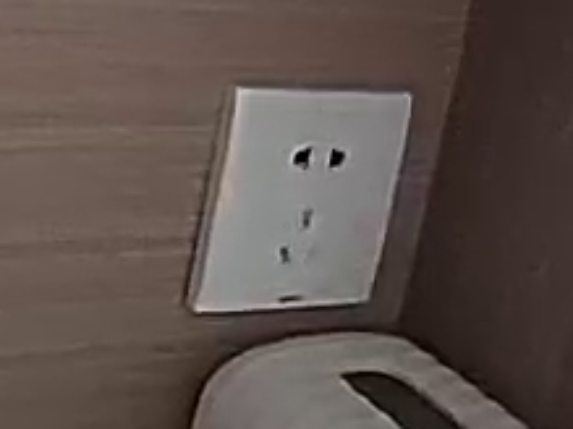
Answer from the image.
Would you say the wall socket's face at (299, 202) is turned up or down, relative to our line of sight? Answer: down
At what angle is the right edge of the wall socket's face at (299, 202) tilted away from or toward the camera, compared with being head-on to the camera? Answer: away by 39°
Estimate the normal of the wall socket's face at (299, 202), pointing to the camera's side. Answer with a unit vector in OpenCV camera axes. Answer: x=0.58, y=0.36, z=-0.73
